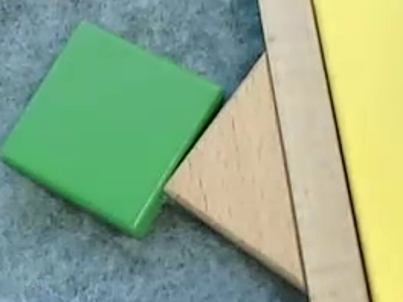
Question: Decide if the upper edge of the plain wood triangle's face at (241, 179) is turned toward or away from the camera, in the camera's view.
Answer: away

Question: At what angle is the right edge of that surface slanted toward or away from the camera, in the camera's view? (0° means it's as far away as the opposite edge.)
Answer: toward by 3 degrees

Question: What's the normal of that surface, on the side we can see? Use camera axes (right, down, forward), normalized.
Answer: (-0.10, -0.30, -0.95)

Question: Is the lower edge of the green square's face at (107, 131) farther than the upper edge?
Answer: no

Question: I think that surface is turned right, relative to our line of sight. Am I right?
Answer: no

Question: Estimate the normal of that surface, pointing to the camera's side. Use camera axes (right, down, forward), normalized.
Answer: (-0.12, -0.30, -0.95)

